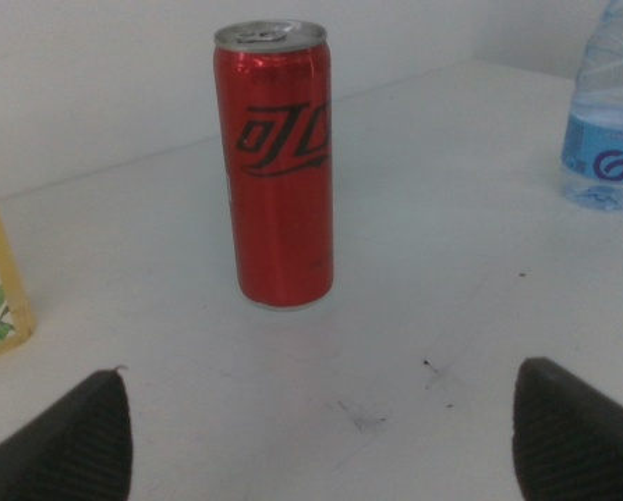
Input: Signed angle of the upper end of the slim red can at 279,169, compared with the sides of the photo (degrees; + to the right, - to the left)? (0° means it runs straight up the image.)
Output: -3
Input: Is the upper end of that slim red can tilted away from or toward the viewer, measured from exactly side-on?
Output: toward
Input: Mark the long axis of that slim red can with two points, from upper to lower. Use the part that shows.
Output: 270,20 and 287,308
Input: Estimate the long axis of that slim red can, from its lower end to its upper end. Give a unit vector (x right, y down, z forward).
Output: (-0.02, -0.81, -0.59)
